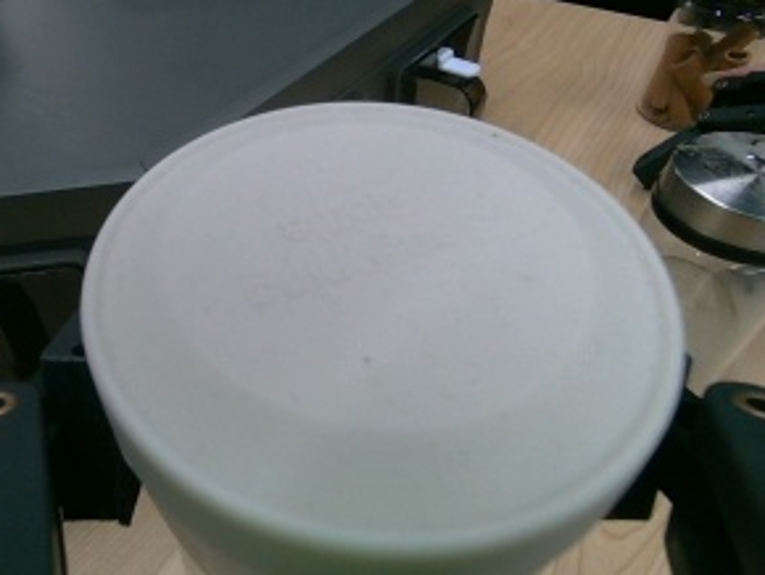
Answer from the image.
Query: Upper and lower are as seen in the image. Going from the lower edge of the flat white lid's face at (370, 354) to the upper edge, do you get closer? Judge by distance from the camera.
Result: No.
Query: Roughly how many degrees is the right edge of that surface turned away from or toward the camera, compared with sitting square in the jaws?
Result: Toward by 1°.
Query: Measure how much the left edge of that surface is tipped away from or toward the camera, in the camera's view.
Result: Toward by 8°.
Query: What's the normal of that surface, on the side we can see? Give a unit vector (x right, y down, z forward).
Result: (0.12, -0.61, -0.78)
